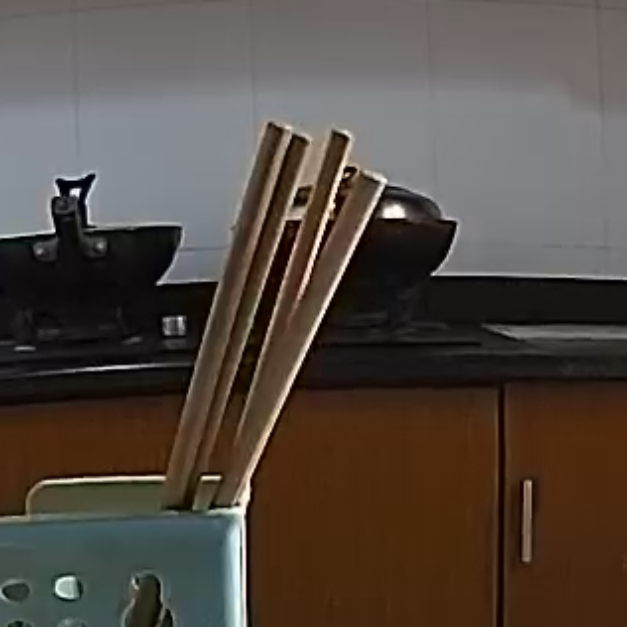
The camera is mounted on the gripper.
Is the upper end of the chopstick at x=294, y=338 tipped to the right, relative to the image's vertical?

yep

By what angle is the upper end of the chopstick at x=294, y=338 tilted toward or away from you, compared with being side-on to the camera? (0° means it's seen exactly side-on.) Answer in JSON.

{"direction": "toward", "degrees": 19}

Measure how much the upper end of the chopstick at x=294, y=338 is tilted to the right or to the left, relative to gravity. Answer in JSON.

{"direction": "right", "degrees": 23}

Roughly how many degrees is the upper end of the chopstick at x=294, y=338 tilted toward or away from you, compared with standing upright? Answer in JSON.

{"direction": "toward", "degrees": 19}

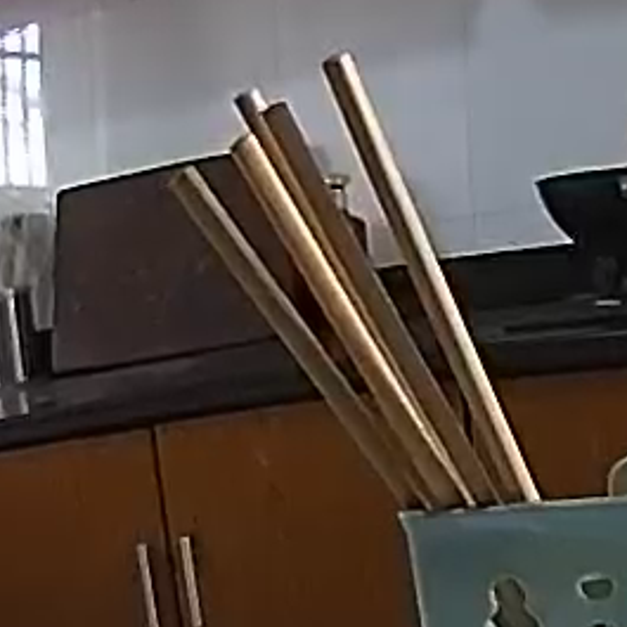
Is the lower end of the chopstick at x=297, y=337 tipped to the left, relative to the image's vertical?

nope

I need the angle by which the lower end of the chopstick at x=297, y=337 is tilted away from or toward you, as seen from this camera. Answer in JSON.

{"direction": "away", "degrees": 8}

